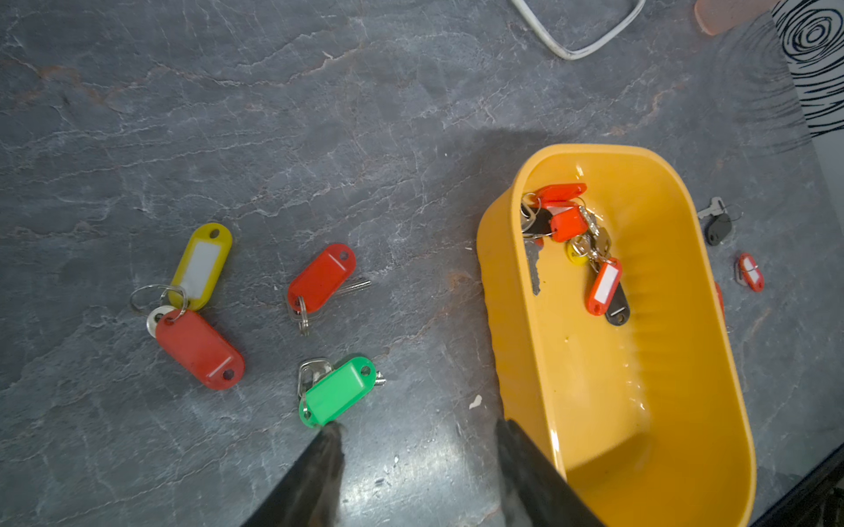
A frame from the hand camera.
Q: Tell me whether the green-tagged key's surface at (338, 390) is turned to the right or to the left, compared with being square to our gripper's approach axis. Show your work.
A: Normal (right, down, forward): [0.31, -0.23, -0.92]
Fingers: [-0.01, -0.44, 0.90]
Result: Right.
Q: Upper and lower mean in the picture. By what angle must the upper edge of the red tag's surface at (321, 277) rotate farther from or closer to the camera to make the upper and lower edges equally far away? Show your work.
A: Normal (right, down, forward): [0.35, -0.20, -0.91]
Result: Turn it 9 degrees closer to the camera.
